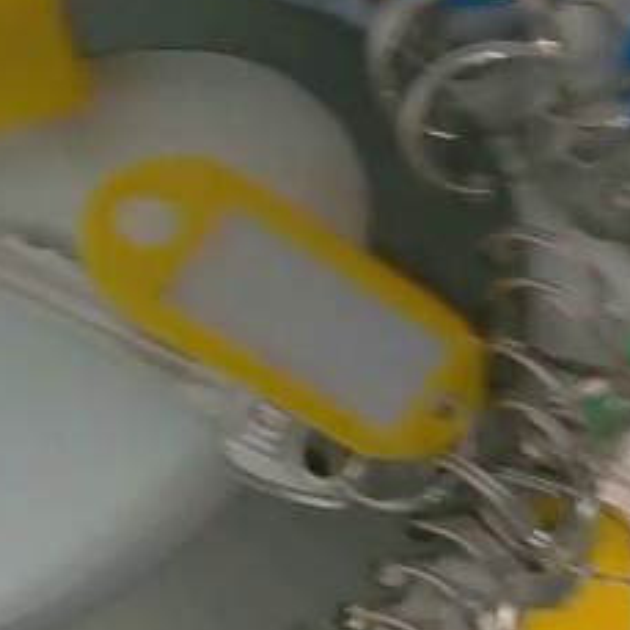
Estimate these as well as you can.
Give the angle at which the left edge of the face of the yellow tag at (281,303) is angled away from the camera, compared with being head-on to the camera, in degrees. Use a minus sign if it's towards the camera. 7
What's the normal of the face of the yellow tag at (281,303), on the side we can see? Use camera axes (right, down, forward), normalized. [-0.11, 0.02, -0.99]
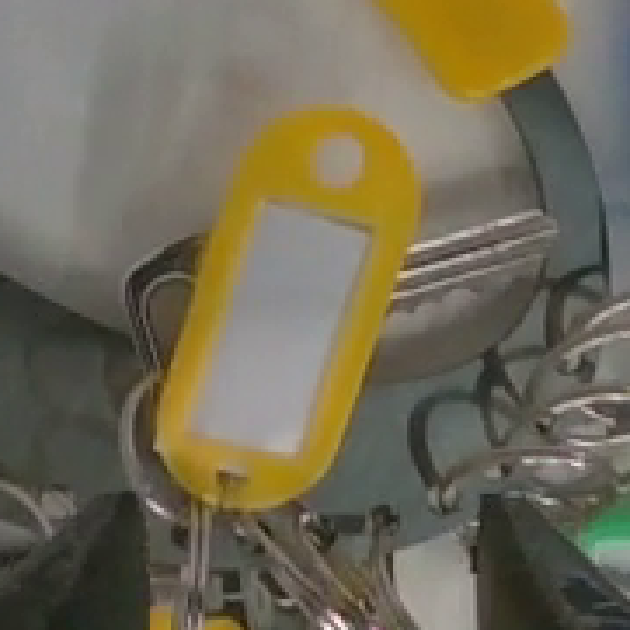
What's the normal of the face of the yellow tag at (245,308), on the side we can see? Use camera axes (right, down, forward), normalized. [0.16, 0.27, -0.95]
